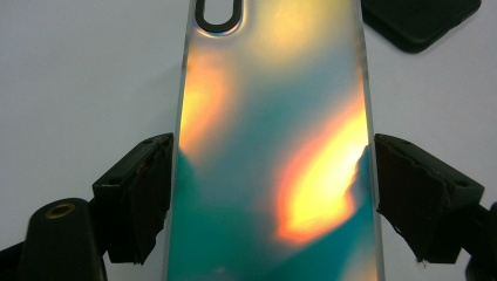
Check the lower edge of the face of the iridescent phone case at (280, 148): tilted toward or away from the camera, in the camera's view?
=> Toward the camera
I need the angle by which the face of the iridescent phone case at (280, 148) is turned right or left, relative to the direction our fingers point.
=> Left by 1°
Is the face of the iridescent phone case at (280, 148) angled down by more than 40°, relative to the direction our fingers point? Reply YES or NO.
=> NO
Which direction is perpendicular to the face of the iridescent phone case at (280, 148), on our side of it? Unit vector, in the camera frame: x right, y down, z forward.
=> (-0.01, -0.24, -0.97)
